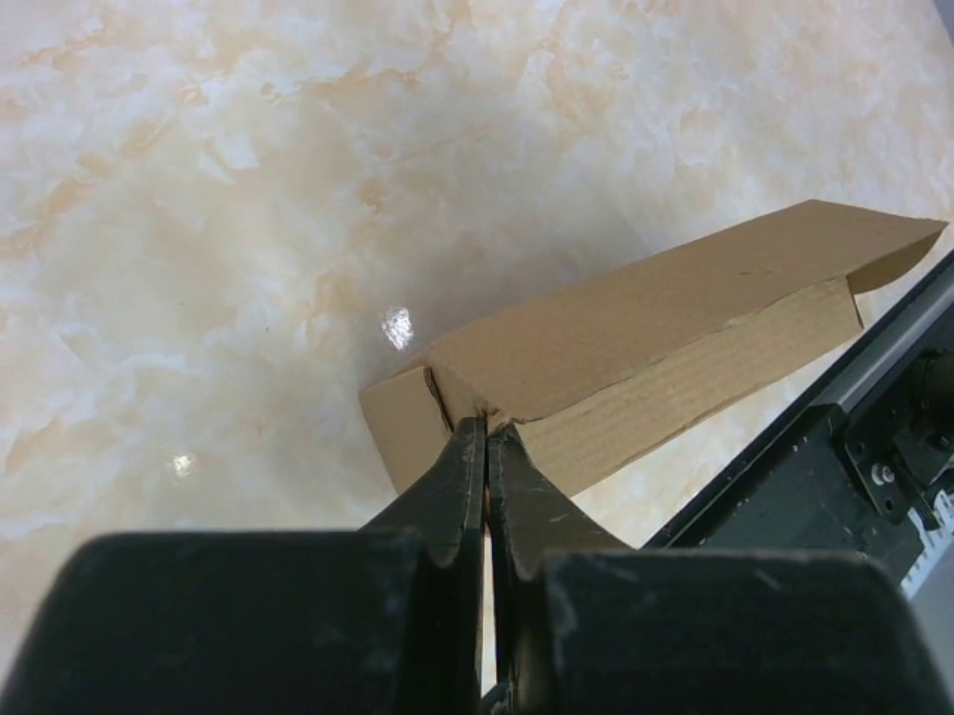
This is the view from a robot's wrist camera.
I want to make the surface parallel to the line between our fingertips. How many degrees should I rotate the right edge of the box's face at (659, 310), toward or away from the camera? Turn it 6 degrees away from the camera
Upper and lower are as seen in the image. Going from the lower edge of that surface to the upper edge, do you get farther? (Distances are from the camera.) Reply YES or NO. YES
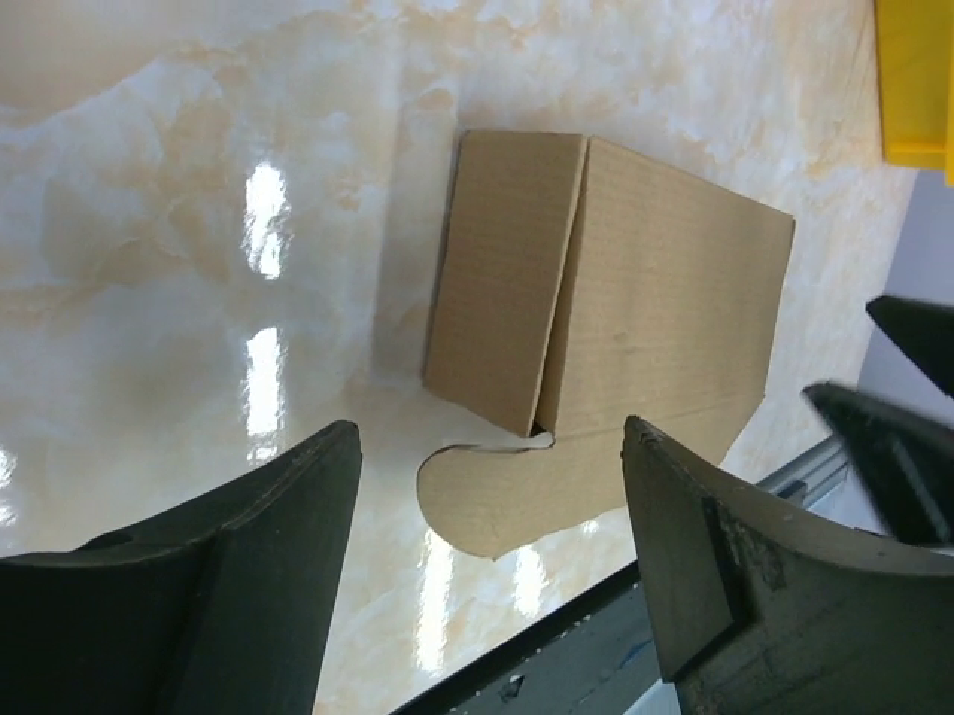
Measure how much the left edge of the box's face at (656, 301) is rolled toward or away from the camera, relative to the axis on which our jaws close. 45 degrees toward
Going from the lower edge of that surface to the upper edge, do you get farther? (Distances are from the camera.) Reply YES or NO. NO
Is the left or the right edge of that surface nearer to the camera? Left
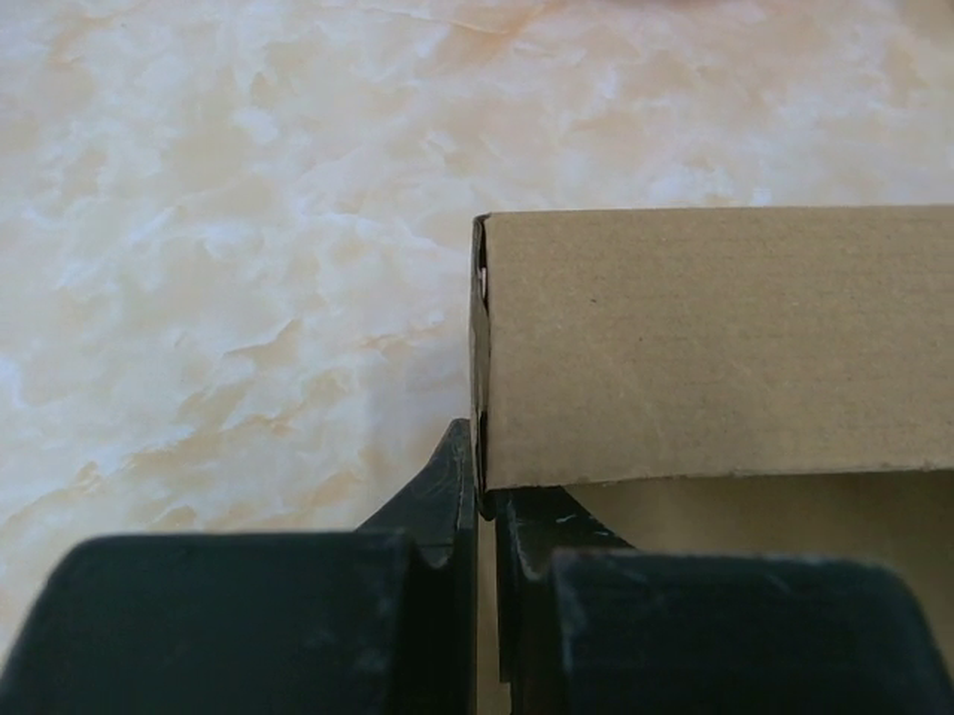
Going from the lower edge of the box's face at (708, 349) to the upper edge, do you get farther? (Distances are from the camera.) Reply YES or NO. YES
